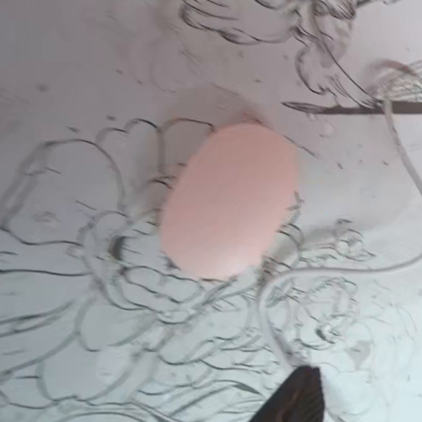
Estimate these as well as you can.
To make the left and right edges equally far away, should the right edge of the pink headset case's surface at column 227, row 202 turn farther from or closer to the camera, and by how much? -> turn it closer to the camera by 4 degrees
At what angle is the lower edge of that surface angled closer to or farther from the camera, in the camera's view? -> farther by 1 degree
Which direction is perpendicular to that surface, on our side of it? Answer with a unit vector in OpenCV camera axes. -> [0.04, 0.03, -1.00]
